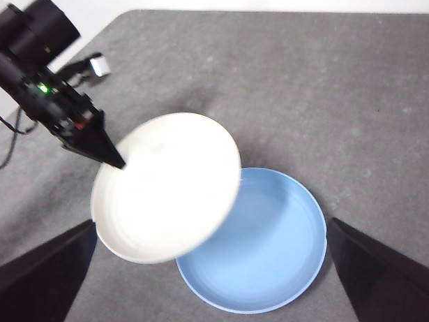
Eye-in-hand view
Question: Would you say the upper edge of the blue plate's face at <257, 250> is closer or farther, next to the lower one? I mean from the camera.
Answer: farther

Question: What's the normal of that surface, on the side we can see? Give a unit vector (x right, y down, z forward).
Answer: [-0.17, -0.58, -0.79]

